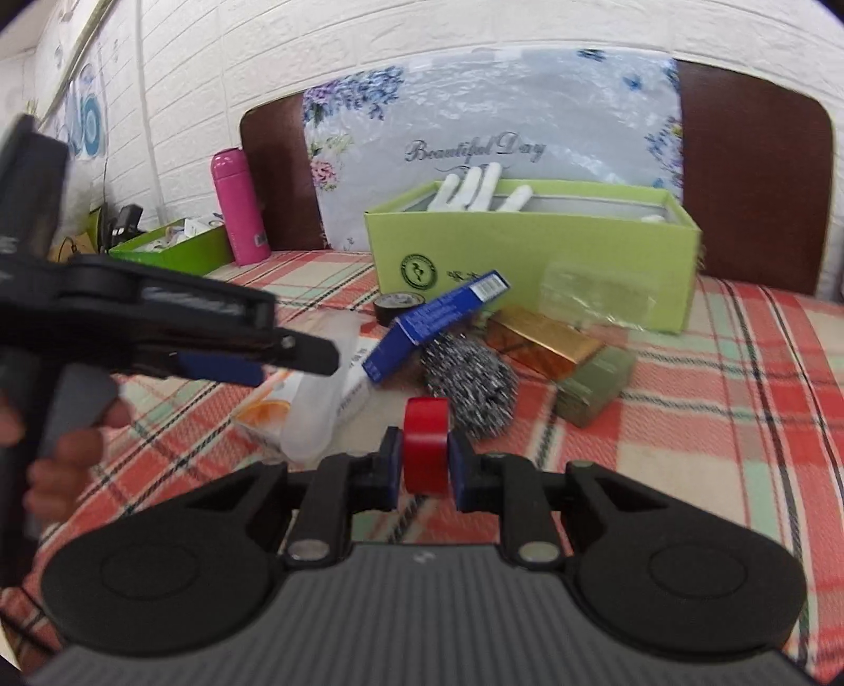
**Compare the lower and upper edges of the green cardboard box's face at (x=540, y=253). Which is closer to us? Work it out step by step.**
Normal (right, down, forward): x=-0.43, y=0.55, z=-0.72
Result: Upper.

